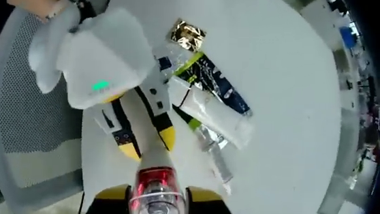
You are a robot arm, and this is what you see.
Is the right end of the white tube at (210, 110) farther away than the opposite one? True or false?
true
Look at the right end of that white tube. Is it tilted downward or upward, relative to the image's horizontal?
down
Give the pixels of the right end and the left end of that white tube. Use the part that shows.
(250, 140) and (167, 84)
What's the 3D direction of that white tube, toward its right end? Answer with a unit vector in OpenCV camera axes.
[0.81, 0.50, 0.30]
